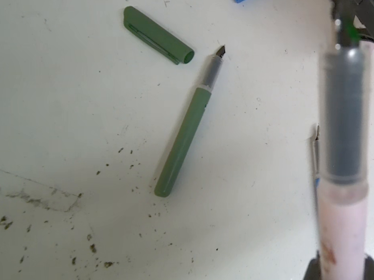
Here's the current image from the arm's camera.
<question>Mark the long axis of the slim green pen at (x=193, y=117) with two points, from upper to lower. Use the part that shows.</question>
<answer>(x=223, y=46) and (x=159, y=196)</answer>
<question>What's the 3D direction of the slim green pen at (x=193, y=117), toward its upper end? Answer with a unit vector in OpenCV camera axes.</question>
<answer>[0.35, -0.92, 0.17]</answer>
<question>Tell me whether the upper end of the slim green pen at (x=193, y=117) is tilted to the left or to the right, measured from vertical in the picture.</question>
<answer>to the right</answer>
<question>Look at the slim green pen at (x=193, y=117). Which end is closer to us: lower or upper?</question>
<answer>the lower end</answer>
